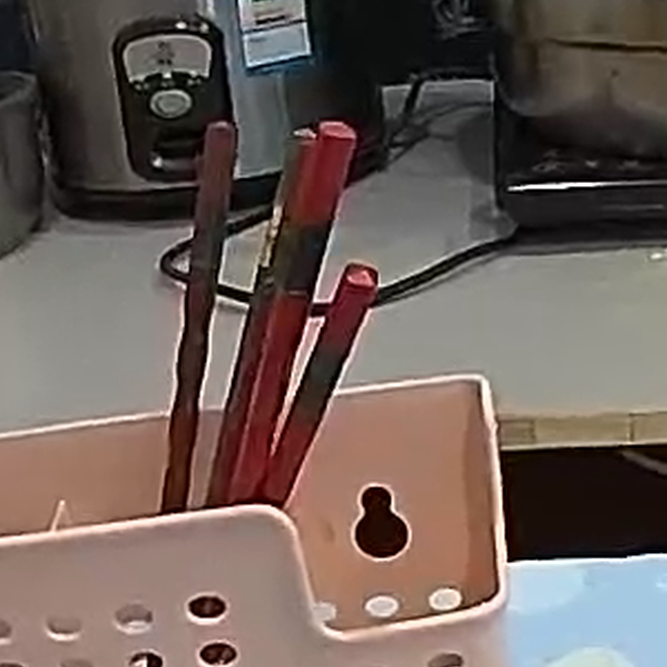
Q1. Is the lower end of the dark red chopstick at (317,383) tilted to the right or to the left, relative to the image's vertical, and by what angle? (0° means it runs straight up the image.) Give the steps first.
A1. Ends: lower (269,503); upper (366,264)
Result: To the left by 22°.

